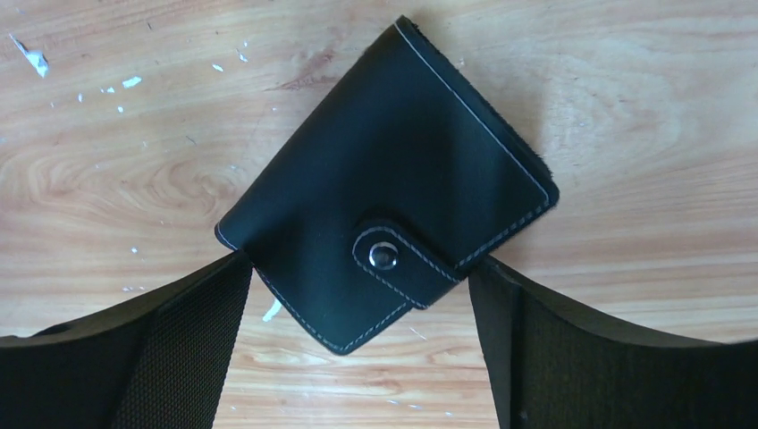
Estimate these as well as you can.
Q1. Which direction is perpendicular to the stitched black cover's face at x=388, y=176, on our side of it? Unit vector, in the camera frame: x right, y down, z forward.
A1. (-0.27, 0.31, -0.91)

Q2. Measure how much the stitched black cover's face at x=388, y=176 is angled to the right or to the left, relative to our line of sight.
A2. To the left by 14 deg.

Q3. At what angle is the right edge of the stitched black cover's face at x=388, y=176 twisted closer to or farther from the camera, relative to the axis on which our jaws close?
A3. Closer to the camera by 16 deg.

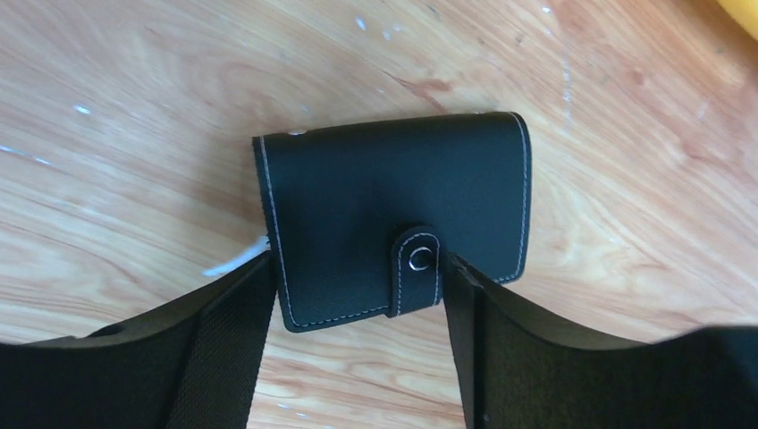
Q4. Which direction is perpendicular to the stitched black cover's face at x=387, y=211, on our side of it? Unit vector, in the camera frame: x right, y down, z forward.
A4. (0.27, 0.22, -0.94)

